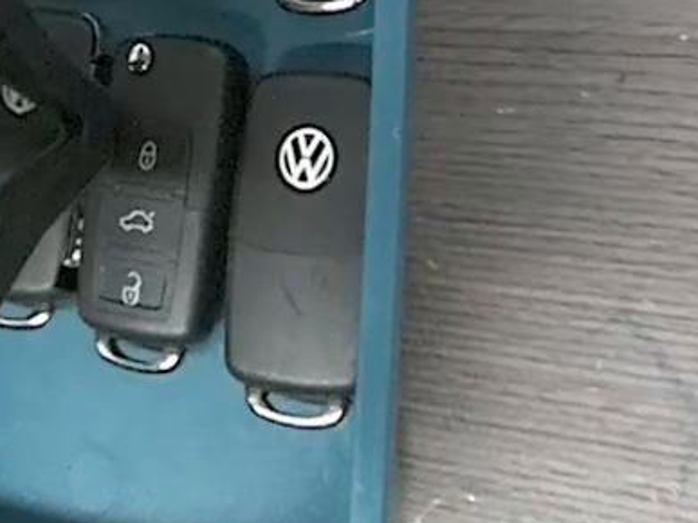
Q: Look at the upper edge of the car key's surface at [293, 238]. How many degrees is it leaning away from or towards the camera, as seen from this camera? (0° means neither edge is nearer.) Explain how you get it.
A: Normal (right, down, forward): x=-0.38, y=-0.07, z=-0.92
Result: away by 5 degrees
